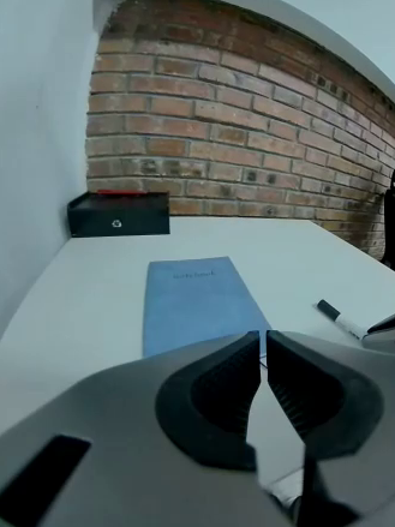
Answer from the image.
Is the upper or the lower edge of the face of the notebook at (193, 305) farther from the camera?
upper
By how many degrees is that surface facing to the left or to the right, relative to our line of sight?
left by 2°
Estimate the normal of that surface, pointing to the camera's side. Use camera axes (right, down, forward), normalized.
x=0.01, y=-0.82, z=-0.57
